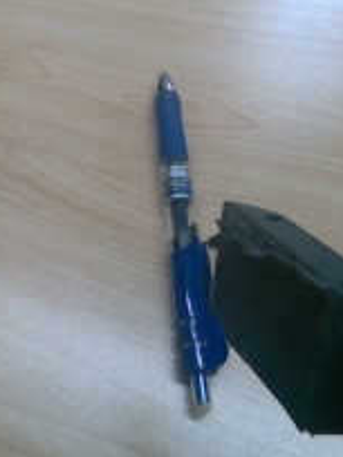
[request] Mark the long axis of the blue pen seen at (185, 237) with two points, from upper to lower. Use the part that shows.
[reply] (161, 75) and (209, 408)
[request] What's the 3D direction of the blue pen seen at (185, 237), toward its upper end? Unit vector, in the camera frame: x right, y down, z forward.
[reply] [-0.10, -0.87, 0.49]
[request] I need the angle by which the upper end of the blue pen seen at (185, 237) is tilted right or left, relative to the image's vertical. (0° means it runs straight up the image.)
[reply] left by 8 degrees
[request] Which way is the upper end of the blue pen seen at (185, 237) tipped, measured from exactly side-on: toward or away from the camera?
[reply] away
